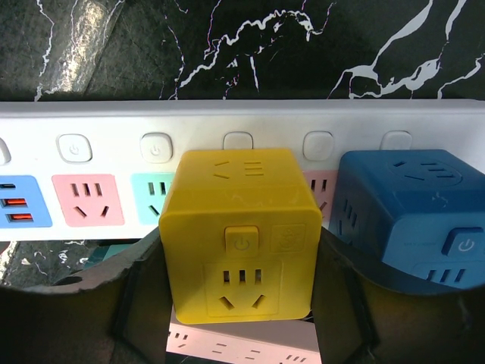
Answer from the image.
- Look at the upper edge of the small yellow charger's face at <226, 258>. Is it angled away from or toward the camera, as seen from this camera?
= toward
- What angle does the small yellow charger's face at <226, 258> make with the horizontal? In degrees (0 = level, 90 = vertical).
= 2°
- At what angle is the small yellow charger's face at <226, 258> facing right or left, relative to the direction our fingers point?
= right by 2°
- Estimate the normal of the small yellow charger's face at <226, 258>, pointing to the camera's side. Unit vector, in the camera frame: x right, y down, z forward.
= (0.03, 0.43, -0.90)
